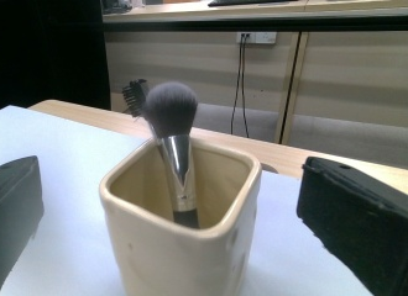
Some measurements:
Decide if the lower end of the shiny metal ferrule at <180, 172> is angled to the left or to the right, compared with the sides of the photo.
Right
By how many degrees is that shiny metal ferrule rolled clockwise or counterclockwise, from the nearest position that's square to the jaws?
11 degrees CCW
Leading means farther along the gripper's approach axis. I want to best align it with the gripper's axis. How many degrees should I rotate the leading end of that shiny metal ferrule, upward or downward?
Turn it 68 degrees down
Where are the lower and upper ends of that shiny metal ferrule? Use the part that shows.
<186, 210> and <173, 136>
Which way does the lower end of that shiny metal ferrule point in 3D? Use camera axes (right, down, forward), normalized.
x=0.18, y=0.98, z=-0.03
